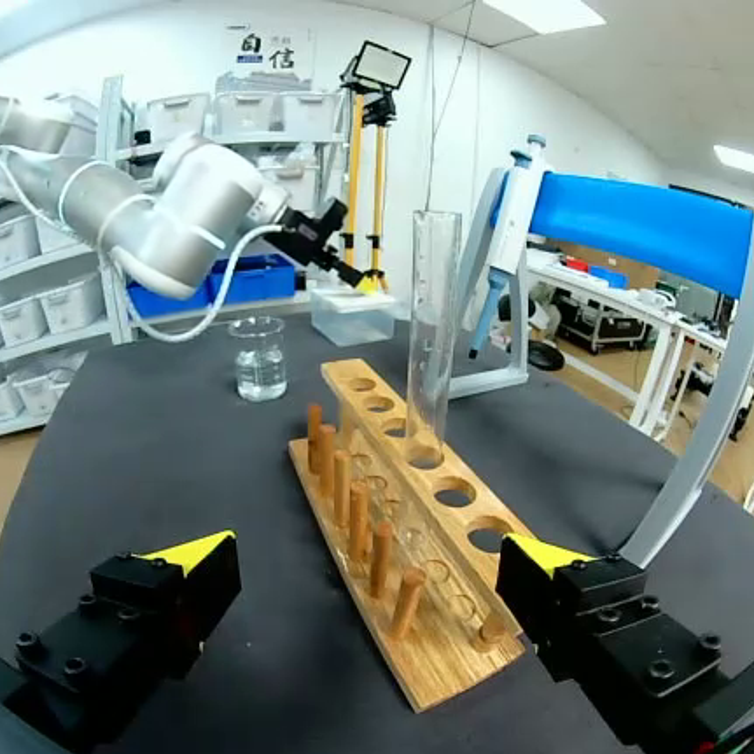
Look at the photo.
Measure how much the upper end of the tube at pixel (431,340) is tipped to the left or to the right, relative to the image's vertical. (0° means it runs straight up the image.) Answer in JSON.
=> {"direction": "right", "degrees": 4}
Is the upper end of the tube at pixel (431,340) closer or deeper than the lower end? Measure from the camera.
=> closer
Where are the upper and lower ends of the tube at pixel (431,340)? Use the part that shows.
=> (437,212) and (420,468)
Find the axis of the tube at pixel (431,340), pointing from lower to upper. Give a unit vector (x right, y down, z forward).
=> (0.00, -0.89, -0.46)
